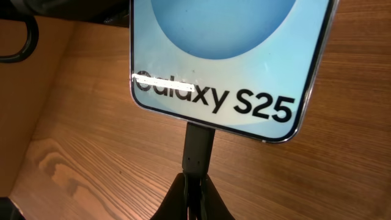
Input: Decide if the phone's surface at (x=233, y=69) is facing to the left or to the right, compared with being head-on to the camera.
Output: left
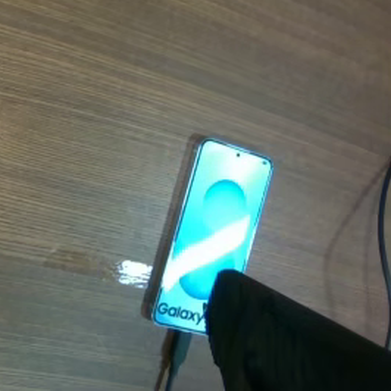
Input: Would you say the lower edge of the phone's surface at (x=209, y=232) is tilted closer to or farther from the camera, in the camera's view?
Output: farther
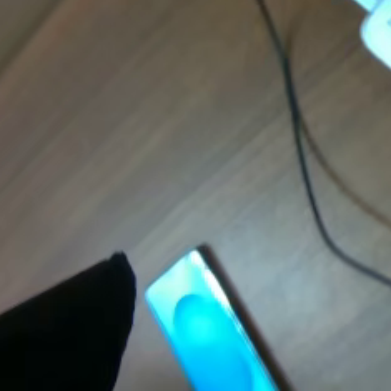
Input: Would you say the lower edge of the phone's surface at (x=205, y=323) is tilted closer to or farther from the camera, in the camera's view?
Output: farther
